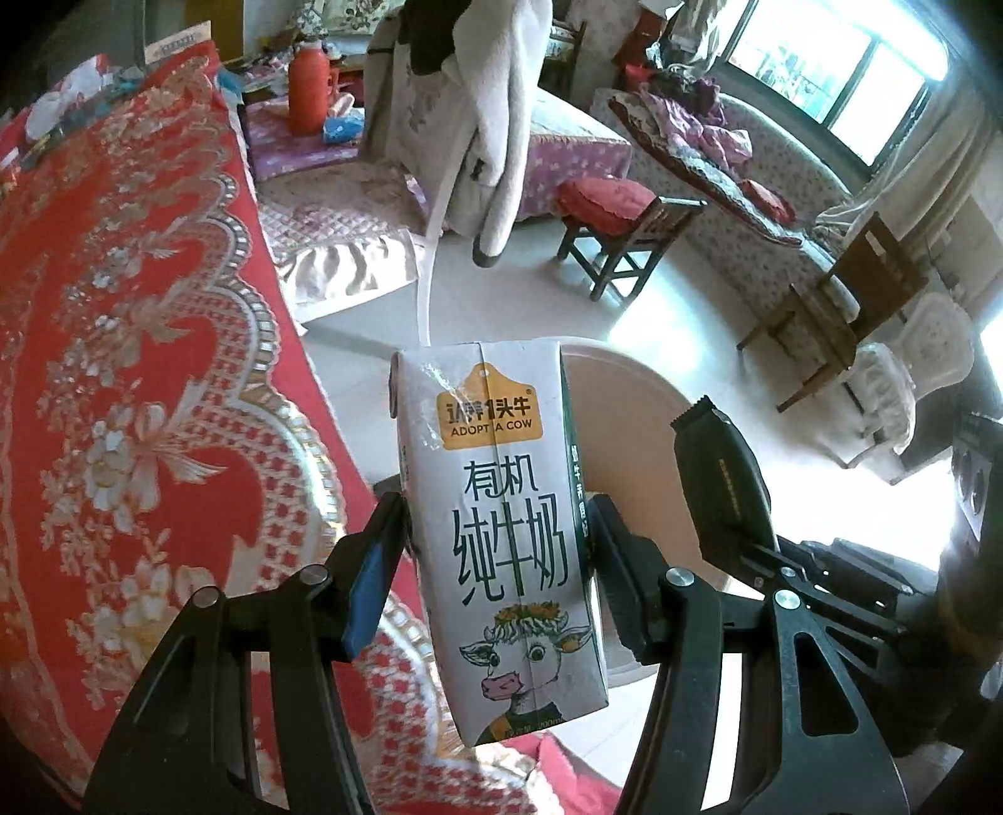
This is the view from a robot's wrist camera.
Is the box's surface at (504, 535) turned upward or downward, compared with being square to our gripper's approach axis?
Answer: up
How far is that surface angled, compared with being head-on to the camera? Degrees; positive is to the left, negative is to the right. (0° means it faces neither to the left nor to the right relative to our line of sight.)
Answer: -12
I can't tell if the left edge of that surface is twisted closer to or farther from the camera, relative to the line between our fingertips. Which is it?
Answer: closer
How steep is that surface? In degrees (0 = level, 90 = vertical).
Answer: 17°
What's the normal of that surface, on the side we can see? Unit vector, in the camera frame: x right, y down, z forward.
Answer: [0.20, -0.20, -0.96]
